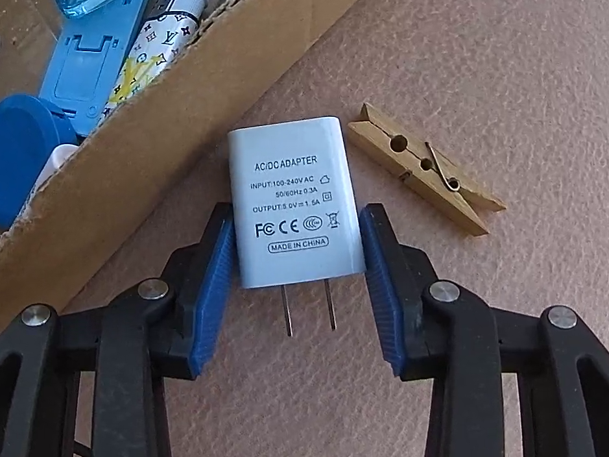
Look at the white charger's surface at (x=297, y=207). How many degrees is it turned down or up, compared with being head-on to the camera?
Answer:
Up by 7°.
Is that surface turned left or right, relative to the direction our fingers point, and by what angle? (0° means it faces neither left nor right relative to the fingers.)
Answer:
Left by 2°.
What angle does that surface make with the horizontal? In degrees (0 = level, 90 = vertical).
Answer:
1°.
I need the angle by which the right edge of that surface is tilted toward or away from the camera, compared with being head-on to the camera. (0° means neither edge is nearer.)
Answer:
Toward the camera by 1°.
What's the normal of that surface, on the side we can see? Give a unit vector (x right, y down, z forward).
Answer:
[-0.01, -0.06, -1.00]
